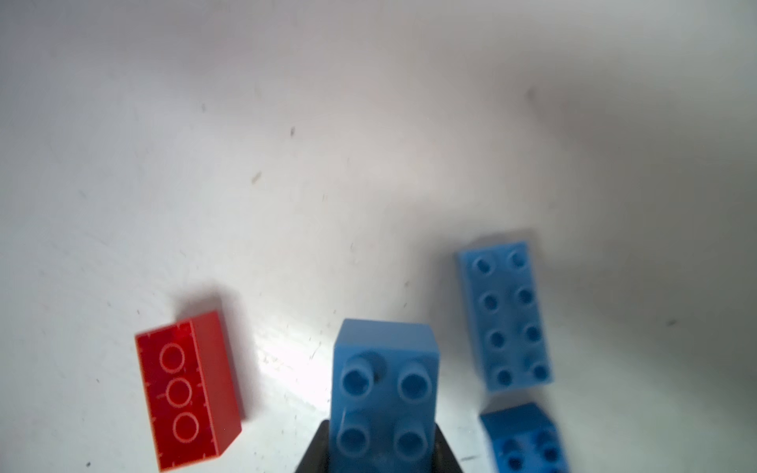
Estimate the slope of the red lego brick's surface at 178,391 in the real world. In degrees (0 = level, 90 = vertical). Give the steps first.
Normal (right, down, forward): (0.14, -0.10, -0.99)
Up: (-0.04, -0.03, -1.00)
Result: 11°
